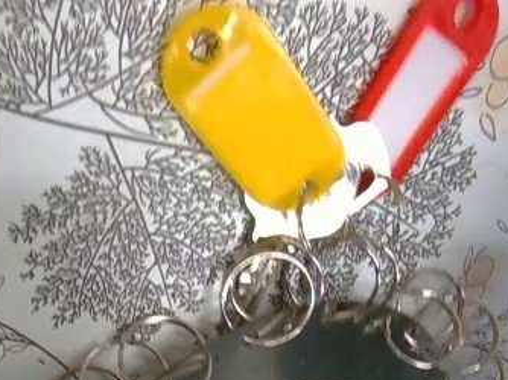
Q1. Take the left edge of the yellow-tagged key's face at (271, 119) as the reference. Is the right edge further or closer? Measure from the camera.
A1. Further.

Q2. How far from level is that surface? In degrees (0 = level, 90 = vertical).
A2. 8 deg.

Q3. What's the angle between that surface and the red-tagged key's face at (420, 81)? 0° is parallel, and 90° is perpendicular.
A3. 5 deg.

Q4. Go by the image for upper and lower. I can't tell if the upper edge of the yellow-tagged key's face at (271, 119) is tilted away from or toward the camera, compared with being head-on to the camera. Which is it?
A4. Toward.

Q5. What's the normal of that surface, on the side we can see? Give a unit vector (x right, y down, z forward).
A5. (0.40, 0.39, -0.83)

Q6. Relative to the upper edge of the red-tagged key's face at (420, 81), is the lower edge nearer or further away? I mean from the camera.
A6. Further away.

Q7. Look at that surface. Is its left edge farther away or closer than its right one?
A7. Closer.

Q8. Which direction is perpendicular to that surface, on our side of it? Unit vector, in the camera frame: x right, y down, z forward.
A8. (0.43, 0.32, -0.84)

